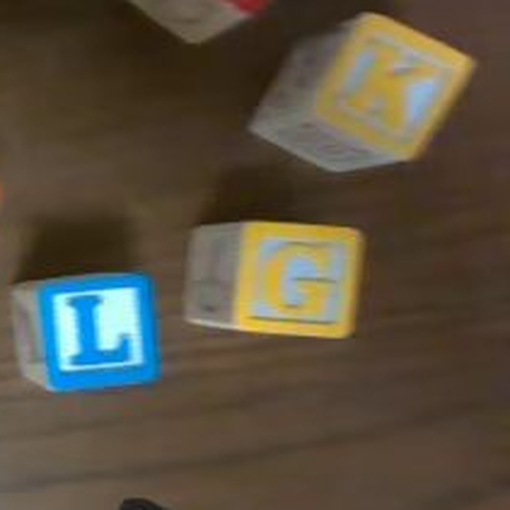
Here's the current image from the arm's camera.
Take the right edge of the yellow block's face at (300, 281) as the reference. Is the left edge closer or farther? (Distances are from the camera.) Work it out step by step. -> Normal (right, down, forward): [0.46, 0.00, -0.89]
Result: closer
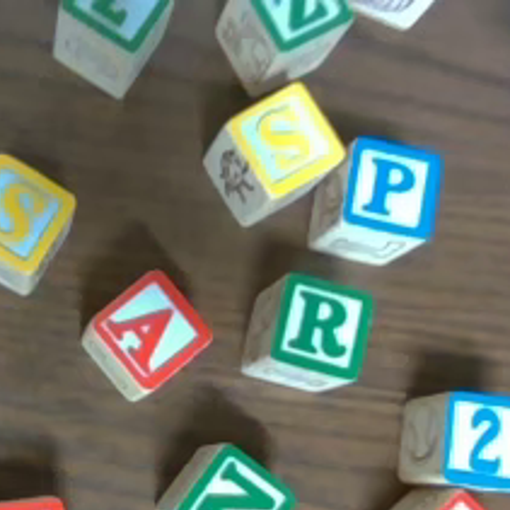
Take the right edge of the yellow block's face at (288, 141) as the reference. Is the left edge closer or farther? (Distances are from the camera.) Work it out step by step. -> Normal (right, down, forward): [0.30, -0.27, -0.92]
Result: closer
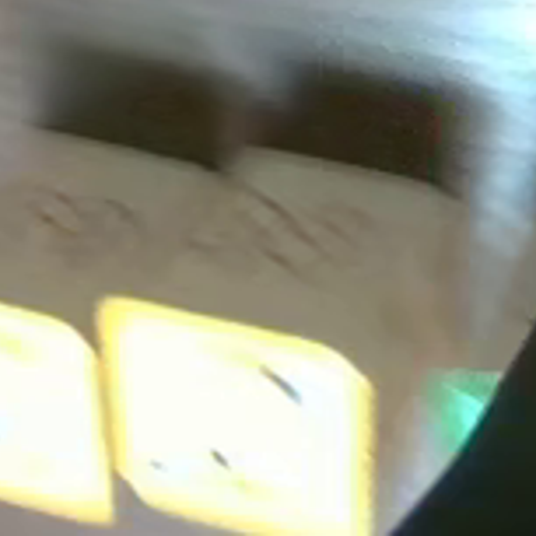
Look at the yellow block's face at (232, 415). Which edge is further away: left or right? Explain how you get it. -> Normal (right, down, forward): [-0.46, 0.57, -0.68]
Result: left
